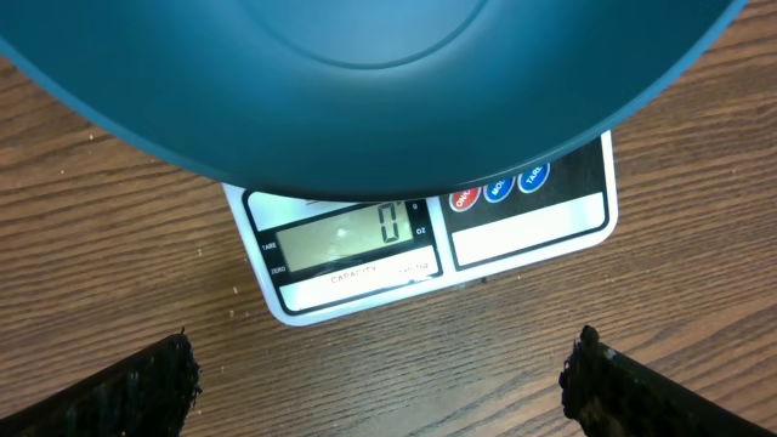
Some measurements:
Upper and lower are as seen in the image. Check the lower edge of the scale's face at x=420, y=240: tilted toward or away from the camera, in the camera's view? Away.
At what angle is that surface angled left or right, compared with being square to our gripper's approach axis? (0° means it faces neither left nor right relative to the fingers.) Right by 5 degrees.
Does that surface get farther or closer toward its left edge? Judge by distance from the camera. Closer.
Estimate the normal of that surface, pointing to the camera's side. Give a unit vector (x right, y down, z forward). x=0.08, y=0.23, z=-0.97
